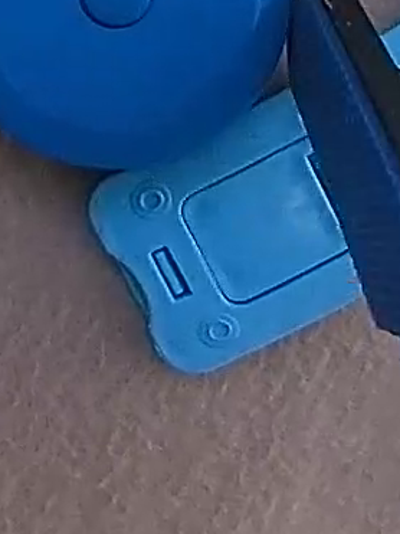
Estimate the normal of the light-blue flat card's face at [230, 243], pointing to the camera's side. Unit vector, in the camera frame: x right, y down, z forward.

[0.10, 0.27, -0.96]

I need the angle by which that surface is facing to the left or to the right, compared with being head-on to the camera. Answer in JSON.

{"direction": "right", "degrees": 8}

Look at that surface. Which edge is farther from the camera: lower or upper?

The lower edge

